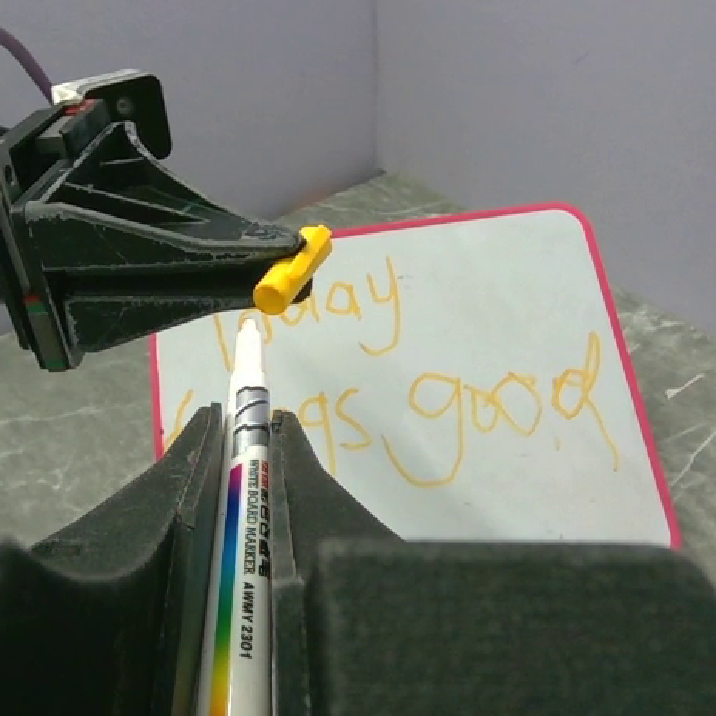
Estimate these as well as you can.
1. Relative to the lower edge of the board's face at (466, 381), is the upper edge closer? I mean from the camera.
No
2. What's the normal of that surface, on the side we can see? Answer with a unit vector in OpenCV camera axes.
x=0.04, y=-0.29, z=-0.96
